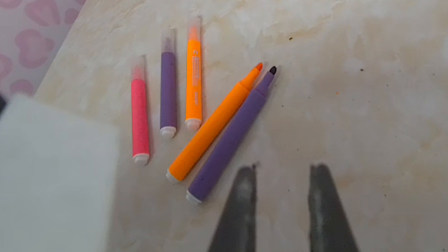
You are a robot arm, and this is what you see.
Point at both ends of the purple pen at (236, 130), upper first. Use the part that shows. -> (276, 67) and (192, 202)
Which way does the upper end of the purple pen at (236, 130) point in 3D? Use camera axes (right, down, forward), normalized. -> (0.57, -0.82, -0.01)
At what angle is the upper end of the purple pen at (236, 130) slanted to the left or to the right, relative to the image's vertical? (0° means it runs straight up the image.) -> 32° right
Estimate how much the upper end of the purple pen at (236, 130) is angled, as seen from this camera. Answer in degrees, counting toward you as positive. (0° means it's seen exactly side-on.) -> 0
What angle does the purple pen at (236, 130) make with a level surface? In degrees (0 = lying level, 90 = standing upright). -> 2°
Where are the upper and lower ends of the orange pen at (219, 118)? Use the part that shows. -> (262, 64) and (170, 180)
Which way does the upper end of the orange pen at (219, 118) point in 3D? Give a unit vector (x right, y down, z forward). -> (0.65, -0.75, -0.12)
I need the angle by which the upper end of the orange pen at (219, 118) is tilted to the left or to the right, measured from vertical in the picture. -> 38° right
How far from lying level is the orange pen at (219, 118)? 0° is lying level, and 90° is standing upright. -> 2°
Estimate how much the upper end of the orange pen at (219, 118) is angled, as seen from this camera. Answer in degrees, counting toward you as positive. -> 7
